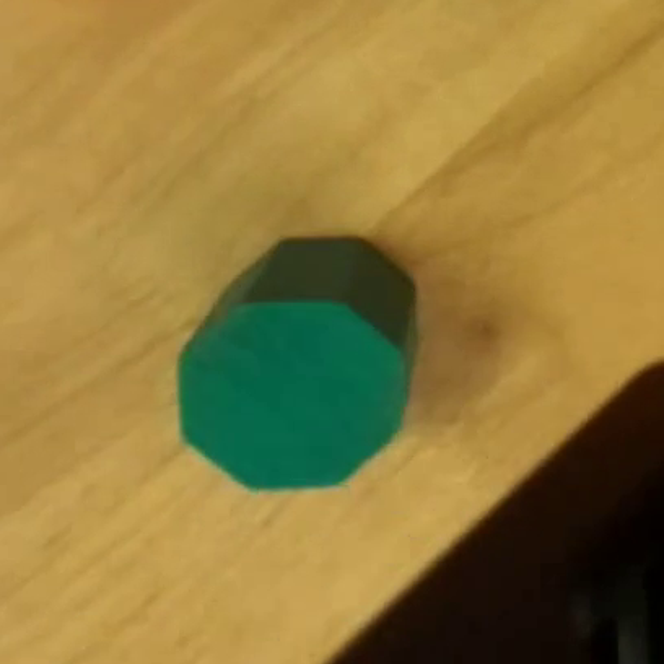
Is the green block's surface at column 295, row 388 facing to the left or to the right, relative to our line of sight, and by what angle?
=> To the left by 8 deg.
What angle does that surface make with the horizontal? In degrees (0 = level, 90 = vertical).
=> 1 deg.
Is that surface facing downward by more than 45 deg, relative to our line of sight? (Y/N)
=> N
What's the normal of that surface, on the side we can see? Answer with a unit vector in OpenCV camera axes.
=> [-0.10, 0.37, -0.92]
